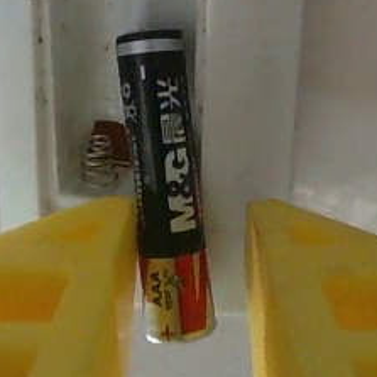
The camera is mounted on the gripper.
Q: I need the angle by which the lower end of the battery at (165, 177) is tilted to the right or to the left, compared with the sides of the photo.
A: 5 degrees right
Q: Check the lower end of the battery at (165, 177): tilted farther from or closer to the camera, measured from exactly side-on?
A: Farther
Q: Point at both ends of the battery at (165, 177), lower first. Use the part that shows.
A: (179, 341) and (152, 30)
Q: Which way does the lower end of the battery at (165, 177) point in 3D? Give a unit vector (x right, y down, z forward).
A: (0.08, 0.94, 0.33)
